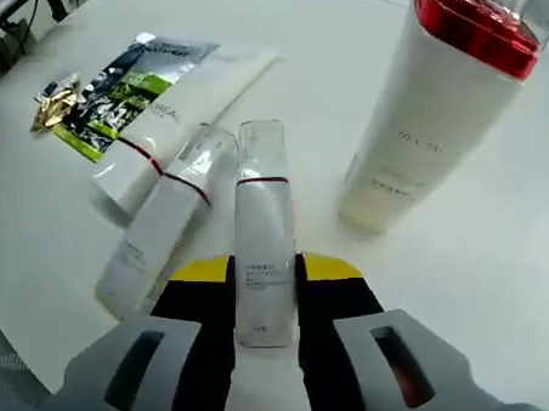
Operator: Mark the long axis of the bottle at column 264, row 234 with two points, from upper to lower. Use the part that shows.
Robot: column 261, row 120 and column 268, row 347
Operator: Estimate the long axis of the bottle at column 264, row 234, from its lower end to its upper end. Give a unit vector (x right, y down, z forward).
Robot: x=-0.04, y=-0.92, z=0.38
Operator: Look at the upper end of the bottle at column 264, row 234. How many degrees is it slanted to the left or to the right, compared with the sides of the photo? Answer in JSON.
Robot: {"direction": "left", "degrees": 2}
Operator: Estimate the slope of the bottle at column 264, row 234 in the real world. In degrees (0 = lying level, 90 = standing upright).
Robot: 1°
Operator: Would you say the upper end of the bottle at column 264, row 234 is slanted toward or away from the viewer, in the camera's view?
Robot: away
